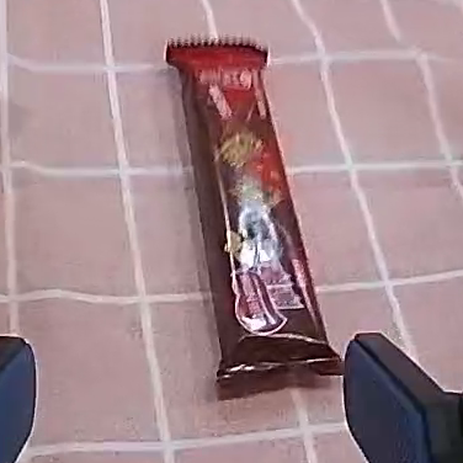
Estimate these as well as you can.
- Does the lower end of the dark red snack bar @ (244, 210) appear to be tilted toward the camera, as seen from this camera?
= yes
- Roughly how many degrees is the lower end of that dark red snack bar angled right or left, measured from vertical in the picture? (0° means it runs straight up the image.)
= right by 10°
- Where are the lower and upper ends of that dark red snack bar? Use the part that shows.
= (275, 386) and (212, 34)
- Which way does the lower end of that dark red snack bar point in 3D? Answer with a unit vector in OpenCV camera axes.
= [0.14, 0.83, -0.54]
